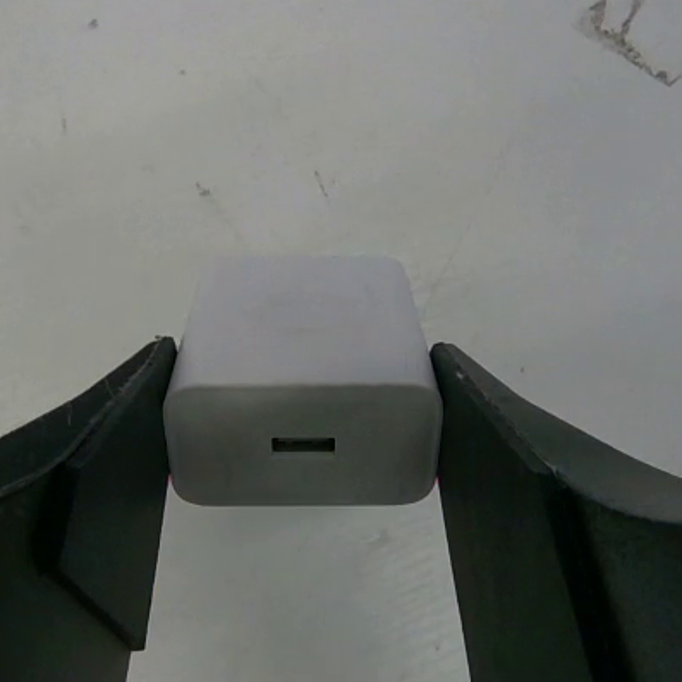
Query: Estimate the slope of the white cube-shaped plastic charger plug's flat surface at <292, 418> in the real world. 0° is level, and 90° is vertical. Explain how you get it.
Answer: Normal (right, down, forward): (0.06, 0.40, -0.92)
Up: (0.06, -0.10, -0.99)
Result: 29 degrees
